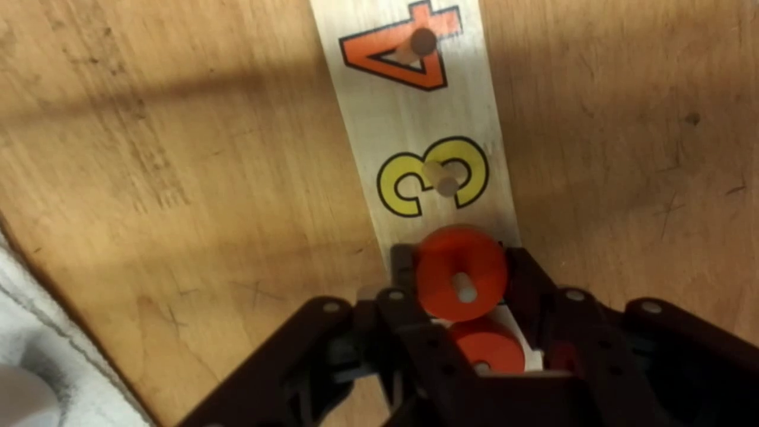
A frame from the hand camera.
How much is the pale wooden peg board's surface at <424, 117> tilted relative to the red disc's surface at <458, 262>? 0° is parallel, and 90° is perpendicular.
14 degrees

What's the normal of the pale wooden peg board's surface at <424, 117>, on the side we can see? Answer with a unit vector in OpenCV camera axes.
x=0.03, y=0.30, z=-0.95

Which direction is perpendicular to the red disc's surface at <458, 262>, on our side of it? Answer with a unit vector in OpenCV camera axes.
x=-0.11, y=0.10, z=-0.99

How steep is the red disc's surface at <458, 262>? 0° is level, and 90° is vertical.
14 degrees

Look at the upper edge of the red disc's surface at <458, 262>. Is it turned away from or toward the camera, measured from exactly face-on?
toward

